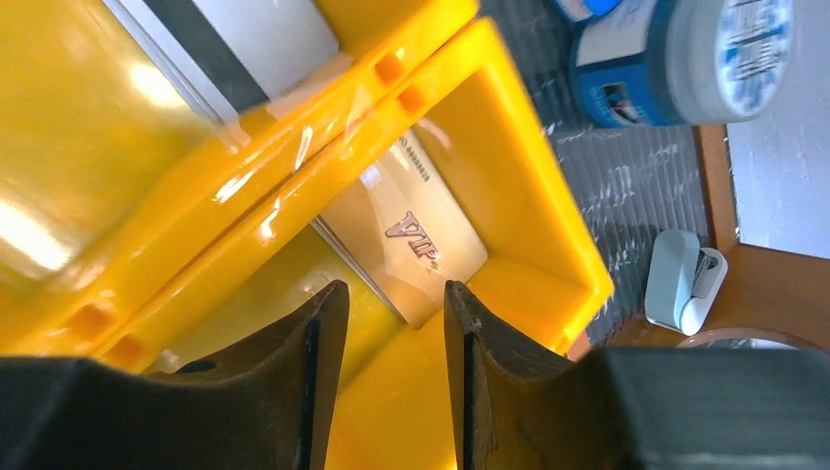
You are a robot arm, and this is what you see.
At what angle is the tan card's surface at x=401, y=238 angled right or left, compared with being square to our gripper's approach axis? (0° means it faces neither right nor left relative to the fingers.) 27° right
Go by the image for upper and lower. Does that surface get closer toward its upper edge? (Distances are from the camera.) Yes
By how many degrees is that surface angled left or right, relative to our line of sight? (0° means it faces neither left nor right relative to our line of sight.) 23° right
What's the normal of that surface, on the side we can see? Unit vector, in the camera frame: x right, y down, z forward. [0.41, 0.26, -0.87]
